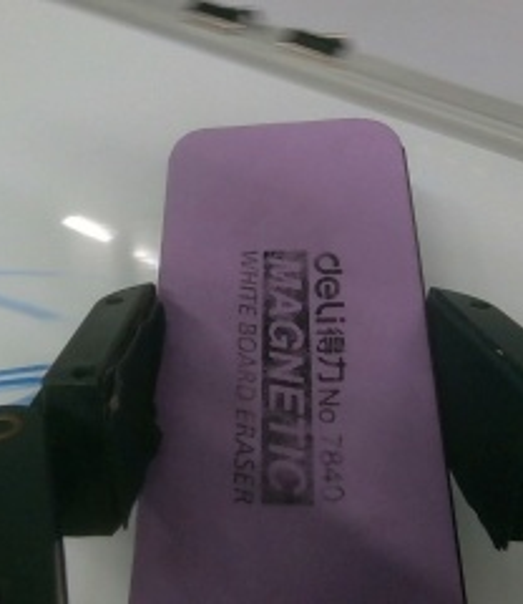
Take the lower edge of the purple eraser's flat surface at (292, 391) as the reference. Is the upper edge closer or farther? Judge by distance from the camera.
Farther
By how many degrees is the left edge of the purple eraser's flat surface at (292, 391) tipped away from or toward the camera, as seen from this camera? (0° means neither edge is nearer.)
1 deg away from the camera
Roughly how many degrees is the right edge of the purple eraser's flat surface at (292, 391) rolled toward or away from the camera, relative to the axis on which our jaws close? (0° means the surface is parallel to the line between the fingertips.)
7 deg toward the camera
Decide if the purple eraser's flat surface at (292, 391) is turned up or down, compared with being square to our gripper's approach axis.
Up
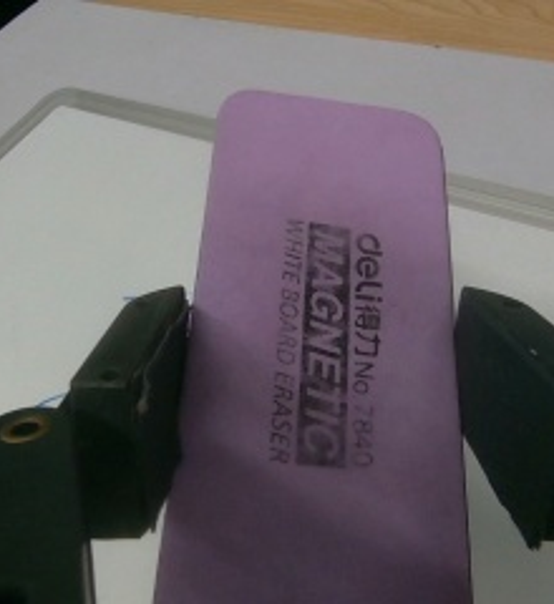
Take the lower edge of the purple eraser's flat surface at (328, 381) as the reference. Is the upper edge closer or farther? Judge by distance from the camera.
Farther
